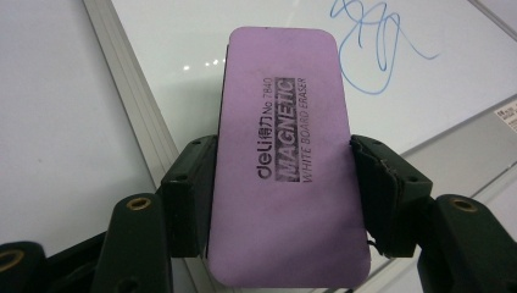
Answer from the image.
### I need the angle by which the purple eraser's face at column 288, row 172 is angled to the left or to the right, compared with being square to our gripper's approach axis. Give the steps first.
Normal (right, down, forward): x=0.04, y=-0.41, z=-0.91
Fingers: x=0.00, y=-0.30, z=0.95
Result: right by 3 degrees

